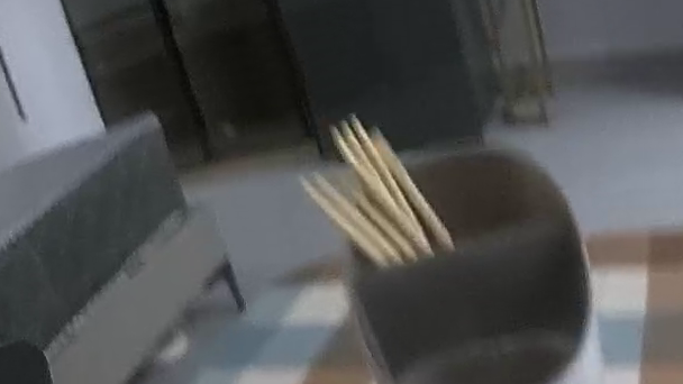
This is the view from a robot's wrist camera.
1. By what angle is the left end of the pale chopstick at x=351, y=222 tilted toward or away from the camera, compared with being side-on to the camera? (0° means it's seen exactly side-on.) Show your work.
Ends: left x=305, y=177; right x=397, y=267
Axis, right to left (right, down, forward): [-0.71, -0.70, -0.08]
Result: toward by 7 degrees
